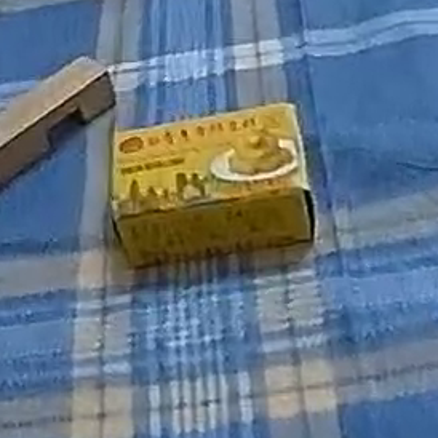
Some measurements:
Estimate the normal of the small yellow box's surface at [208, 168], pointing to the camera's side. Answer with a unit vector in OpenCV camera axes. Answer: (-0.19, -0.63, -0.75)
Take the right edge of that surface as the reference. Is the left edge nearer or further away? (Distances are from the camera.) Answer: further away
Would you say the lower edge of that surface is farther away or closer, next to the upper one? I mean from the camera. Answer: closer
